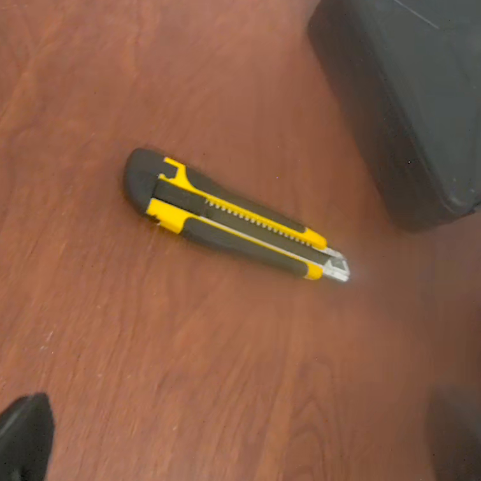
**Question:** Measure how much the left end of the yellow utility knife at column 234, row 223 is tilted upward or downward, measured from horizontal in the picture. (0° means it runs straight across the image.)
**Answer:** 24° upward

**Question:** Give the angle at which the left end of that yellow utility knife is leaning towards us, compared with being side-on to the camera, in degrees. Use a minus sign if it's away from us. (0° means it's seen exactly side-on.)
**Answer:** 17

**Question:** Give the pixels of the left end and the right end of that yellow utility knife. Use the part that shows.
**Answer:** column 121, row 173 and column 350, row 274

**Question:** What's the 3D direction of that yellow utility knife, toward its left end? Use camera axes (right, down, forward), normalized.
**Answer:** [-0.89, -0.36, -0.29]

